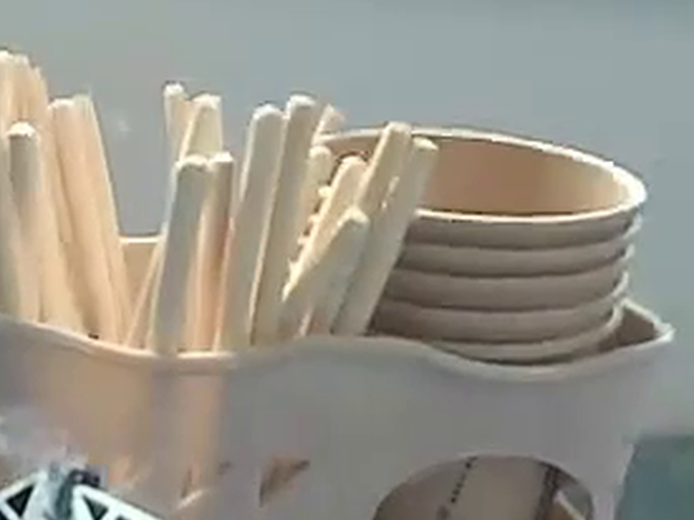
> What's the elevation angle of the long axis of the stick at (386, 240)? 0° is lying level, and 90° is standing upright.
76°
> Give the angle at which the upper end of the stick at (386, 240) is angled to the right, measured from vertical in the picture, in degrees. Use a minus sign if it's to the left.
23
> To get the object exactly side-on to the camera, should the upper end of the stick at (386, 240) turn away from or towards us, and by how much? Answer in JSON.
{"turn": "away", "degrees": 12}
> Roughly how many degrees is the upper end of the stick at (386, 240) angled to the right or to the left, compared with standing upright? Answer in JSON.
{"direction": "right", "degrees": 14}
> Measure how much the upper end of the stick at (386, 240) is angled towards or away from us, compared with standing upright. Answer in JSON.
{"direction": "away", "degrees": 2}
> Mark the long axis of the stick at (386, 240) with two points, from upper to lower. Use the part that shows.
(429, 140) and (344, 336)
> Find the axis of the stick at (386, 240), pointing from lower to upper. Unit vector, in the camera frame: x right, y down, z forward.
x=0.37, y=-0.90, z=-0.24
